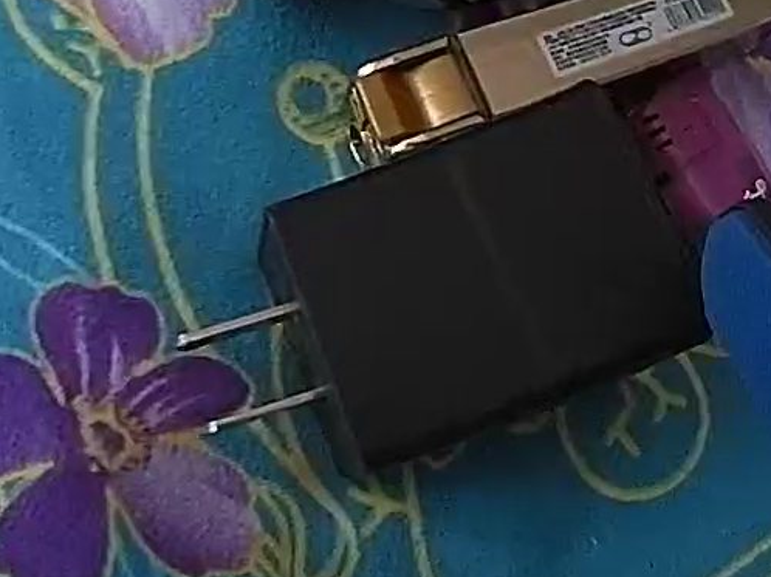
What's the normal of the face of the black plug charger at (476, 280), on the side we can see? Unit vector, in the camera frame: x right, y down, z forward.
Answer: (0.11, -0.20, -0.97)
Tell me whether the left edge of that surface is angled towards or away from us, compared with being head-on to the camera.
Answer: Towards.
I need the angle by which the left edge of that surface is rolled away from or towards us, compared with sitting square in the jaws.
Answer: 1° towards.
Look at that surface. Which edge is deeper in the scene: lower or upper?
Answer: Upper.
